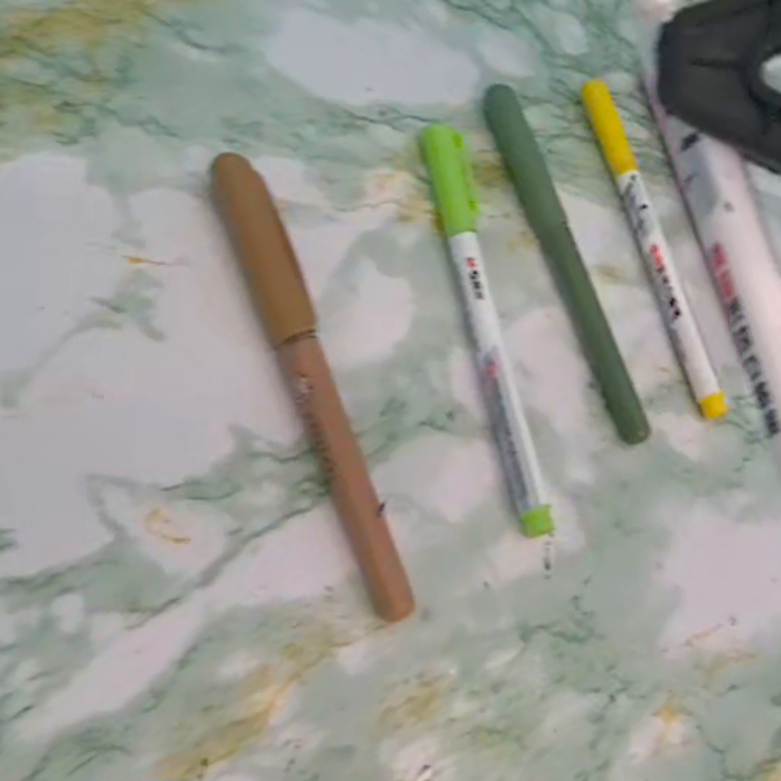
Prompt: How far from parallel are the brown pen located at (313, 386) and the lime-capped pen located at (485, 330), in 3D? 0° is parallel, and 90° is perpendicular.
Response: 11 deg.

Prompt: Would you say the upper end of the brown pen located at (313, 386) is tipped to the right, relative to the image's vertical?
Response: No.

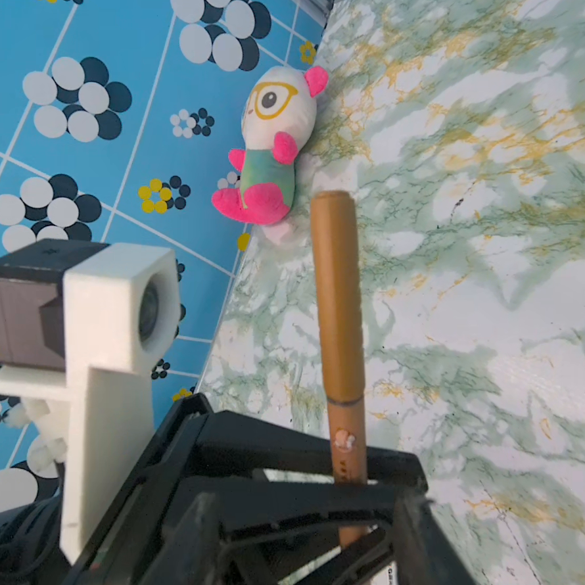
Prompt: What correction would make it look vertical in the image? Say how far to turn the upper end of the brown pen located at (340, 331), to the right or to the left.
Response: Turn it right by 4 deg.

